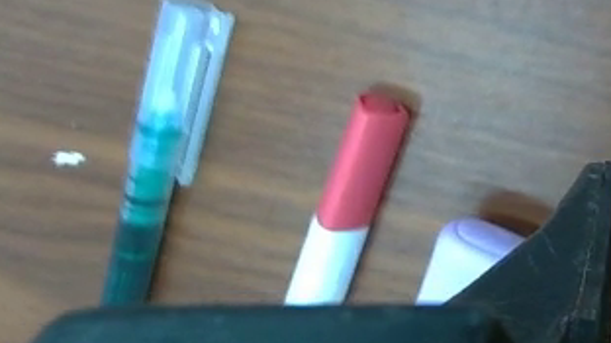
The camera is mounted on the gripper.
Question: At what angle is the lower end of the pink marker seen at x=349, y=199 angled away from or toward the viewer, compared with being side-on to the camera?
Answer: away from the viewer by 30°

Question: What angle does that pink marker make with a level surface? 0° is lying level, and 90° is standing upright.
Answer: 1°

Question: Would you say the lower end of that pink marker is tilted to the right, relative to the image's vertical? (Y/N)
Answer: N

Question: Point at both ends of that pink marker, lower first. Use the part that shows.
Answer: x=306, y=309 and x=390, y=96

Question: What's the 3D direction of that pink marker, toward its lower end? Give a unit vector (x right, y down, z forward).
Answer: [-0.28, 0.84, 0.47]

